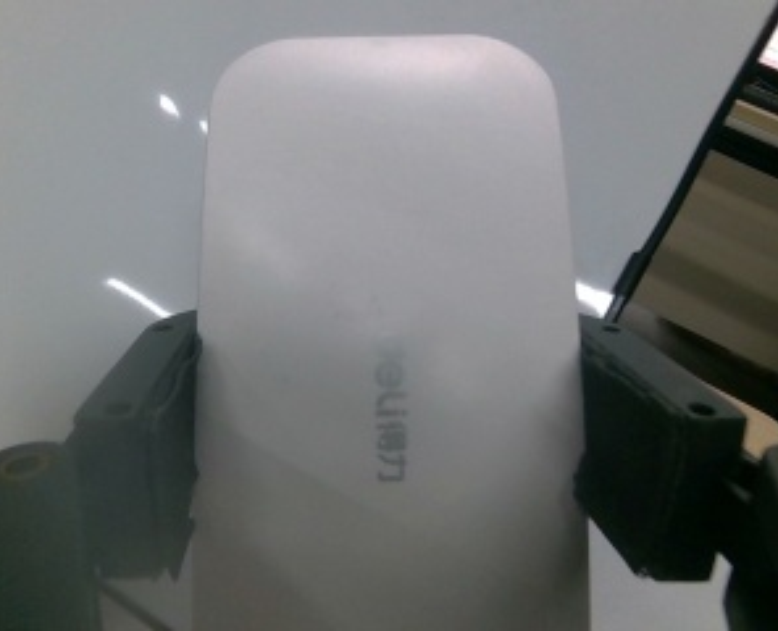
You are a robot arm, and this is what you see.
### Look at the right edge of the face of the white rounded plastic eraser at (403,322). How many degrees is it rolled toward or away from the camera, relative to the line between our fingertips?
Toward the camera by 2 degrees.

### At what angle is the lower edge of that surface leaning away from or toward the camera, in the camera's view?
Toward the camera by 11 degrees.

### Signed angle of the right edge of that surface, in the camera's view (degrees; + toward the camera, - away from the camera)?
-6

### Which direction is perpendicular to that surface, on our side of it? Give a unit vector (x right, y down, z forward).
[0.08, -0.20, -0.98]

